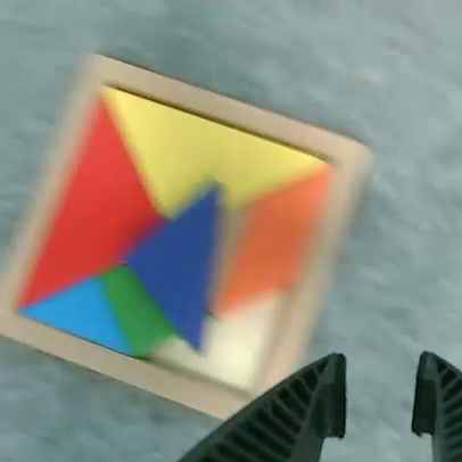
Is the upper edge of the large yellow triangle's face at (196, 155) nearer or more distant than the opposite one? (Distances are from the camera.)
More distant
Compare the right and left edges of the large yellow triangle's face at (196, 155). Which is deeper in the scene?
Left
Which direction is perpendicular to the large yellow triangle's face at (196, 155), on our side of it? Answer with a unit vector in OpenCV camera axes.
(-0.27, -0.22, -0.94)
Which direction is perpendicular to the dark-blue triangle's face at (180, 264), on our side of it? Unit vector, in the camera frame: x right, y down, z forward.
(-0.27, -0.16, -0.95)
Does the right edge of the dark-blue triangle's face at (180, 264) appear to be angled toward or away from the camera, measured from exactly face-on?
Toward
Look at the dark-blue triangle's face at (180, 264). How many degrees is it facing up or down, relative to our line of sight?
Up by 6 degrees
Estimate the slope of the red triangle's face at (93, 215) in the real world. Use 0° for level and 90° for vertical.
3 degrees
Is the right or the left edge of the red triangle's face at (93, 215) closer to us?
Right
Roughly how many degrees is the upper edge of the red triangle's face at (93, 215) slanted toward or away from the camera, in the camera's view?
Away by 15 degrees
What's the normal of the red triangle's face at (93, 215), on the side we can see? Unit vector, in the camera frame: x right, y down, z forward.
(-0.33, -0.21, -0.92)
